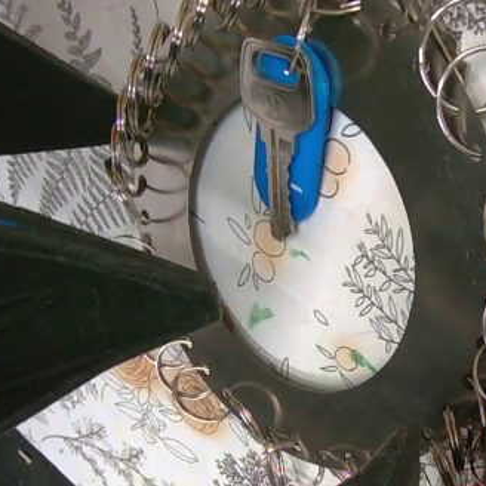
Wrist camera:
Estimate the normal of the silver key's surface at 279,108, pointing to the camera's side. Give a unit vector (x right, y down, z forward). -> [-0.67, 0.23, -0.71]
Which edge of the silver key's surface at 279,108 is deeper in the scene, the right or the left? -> the left edge
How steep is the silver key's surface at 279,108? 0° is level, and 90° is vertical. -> 5 degrees
